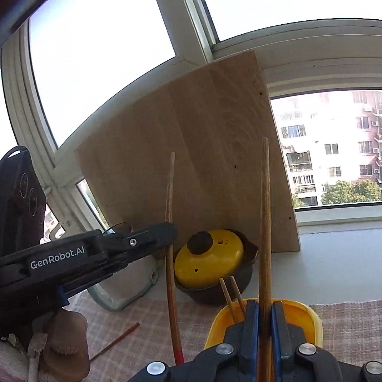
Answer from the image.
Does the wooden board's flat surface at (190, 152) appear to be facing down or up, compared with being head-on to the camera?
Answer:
Down.
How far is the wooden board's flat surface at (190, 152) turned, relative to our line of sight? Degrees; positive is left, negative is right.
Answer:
28
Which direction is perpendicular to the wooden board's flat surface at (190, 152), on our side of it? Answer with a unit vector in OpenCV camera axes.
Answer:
[-0.45, 0.42, -0.79]
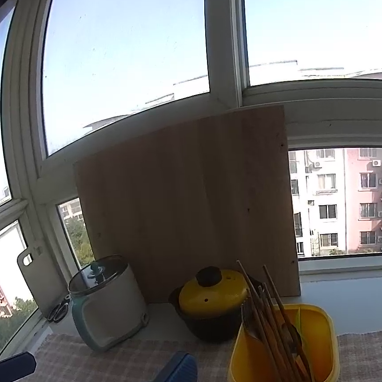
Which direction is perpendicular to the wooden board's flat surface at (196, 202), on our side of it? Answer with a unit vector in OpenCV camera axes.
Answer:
[-0.39, 0.16, -0.91]
